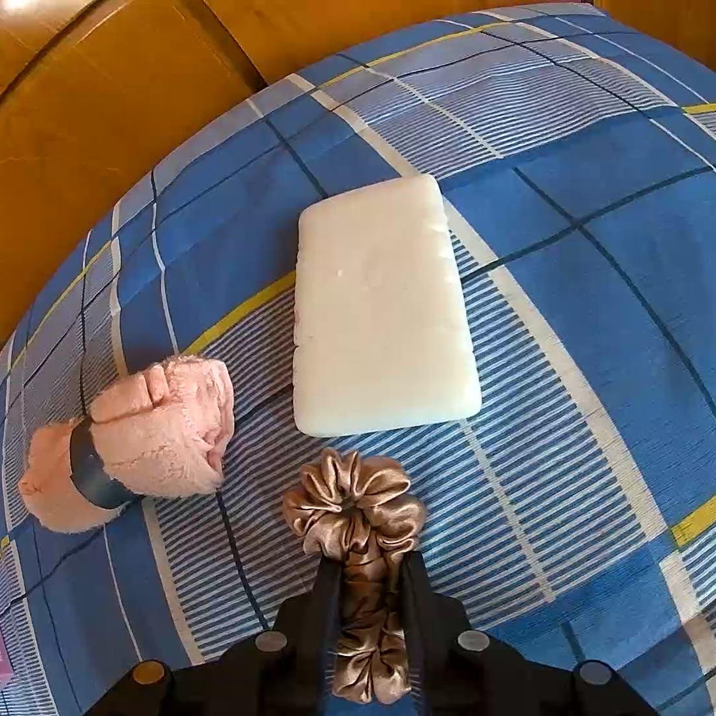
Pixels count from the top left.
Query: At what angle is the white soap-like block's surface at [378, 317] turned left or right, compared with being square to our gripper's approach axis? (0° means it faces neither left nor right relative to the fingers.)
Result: Left by 16 degrees
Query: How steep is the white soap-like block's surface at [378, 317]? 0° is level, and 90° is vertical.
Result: 5 degrees
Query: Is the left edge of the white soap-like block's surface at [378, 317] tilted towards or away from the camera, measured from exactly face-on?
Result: Away from the camera
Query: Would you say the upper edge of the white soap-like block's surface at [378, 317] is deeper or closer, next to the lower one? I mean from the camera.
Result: Deeper
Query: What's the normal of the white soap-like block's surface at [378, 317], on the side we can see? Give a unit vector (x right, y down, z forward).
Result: x=-0.28, y=-0.35, z=-0.89
